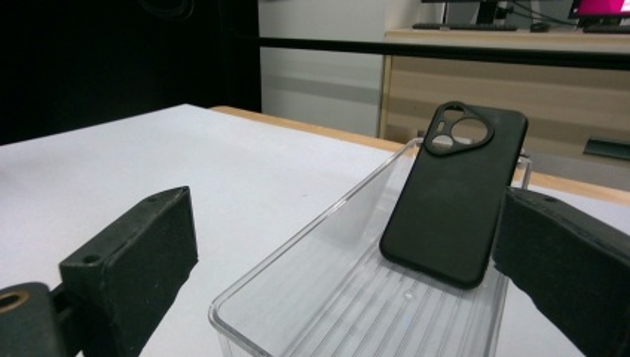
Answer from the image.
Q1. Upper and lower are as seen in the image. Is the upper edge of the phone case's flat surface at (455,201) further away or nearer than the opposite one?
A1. further away

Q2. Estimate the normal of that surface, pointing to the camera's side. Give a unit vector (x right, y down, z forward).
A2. [-0.32, -0.50, -0.80]

